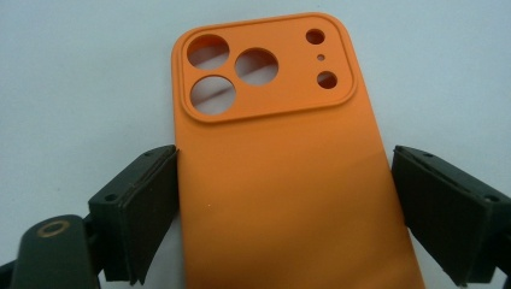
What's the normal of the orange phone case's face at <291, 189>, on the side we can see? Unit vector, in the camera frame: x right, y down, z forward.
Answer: x=-0.04, y=-0.13, z=-0.99
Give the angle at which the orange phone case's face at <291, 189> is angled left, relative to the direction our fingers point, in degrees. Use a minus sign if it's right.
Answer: 2
